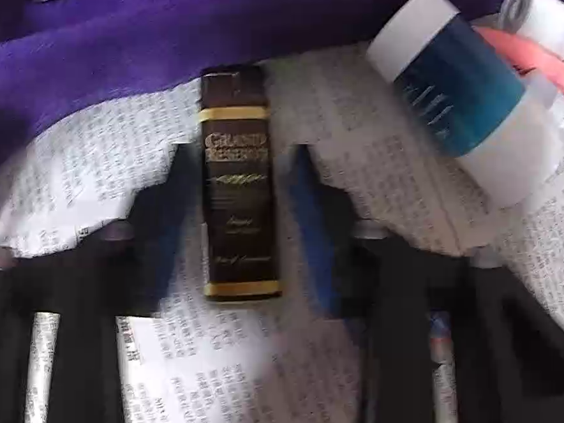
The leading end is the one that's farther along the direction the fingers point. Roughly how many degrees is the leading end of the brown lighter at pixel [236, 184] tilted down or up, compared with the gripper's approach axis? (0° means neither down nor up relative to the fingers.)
49 deg up.
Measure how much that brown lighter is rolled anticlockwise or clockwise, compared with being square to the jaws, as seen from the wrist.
5 deg anticlockwise.
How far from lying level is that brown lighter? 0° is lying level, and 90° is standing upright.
1 deg.
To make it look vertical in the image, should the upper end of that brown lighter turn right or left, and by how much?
Turn it 3 deg right.
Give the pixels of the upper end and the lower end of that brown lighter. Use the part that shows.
[230, 67] and [244, 301]
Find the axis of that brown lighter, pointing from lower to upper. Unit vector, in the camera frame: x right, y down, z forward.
x=-0.09, y=-1.00, z=0.05
